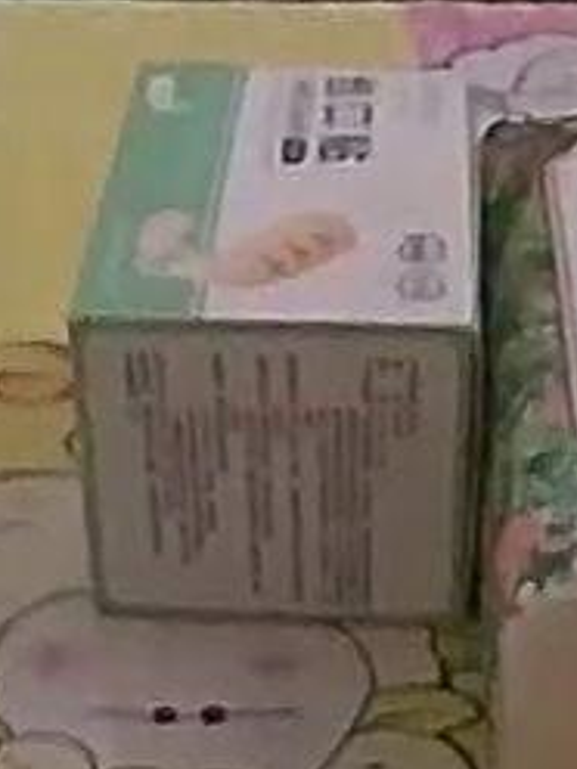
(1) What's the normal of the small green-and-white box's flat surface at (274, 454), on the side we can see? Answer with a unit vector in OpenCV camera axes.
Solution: x=-0.07, y=0.56, z=-0.83
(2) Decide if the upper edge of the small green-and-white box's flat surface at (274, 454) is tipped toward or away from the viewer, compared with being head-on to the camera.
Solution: toward
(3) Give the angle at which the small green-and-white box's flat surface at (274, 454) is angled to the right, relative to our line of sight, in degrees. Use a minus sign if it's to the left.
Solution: -5
